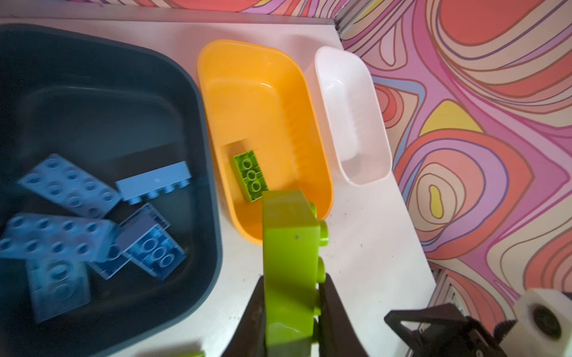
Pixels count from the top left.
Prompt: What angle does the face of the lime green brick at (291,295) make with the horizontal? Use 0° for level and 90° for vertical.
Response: 38°.

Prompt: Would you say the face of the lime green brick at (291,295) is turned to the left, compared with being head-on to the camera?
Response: Nope.

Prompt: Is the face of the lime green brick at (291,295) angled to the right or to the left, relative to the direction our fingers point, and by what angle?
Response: 4° right.

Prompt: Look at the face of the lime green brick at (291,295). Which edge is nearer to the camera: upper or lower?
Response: Upper.

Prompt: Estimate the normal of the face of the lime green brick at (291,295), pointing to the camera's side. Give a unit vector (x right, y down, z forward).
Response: (0.08, 0.28, -0.96)

